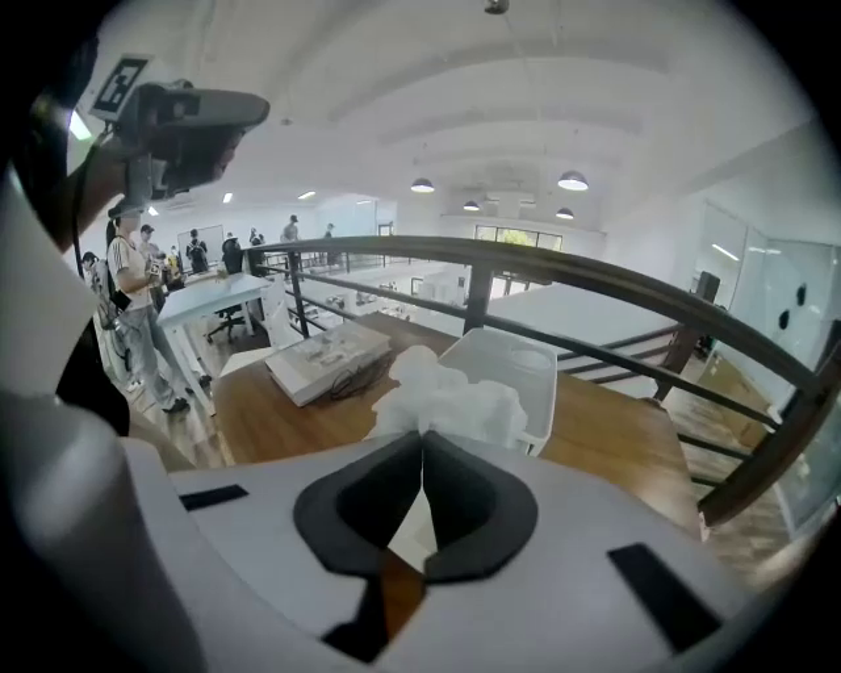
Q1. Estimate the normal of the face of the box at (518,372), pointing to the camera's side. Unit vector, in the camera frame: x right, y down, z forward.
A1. x=0.03, y=-0.84, z=-0.54

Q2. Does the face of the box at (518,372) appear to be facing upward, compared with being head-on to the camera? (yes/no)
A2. yes

